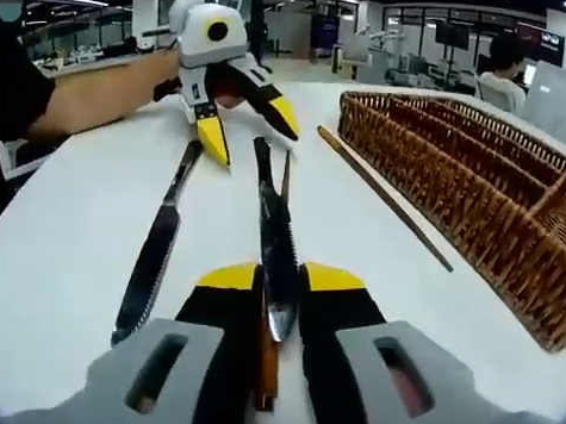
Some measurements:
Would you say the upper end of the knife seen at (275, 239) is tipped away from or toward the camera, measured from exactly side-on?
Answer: away
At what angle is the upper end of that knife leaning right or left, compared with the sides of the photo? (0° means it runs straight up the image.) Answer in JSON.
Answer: {"direction": "left", "degrees": 8}
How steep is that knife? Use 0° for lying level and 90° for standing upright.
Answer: 1°
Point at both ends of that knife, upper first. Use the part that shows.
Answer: (261, 137) and (291, 340)
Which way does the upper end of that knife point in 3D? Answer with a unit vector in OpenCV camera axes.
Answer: [-0.12, -0.63, 0.77]
